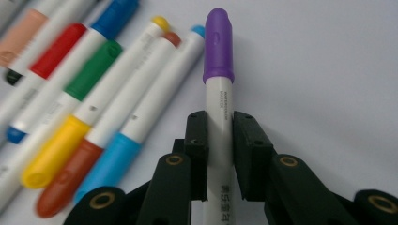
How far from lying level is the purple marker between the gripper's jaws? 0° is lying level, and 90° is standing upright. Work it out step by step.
Ends: upper (217, 8); lower (221, 224)
Axis, lower to upper (right, down, forward): x=0.01, y=-0.96, z=0.29
Up: x=-0.07, y=-0.29, z=-0.95
Result: 0°
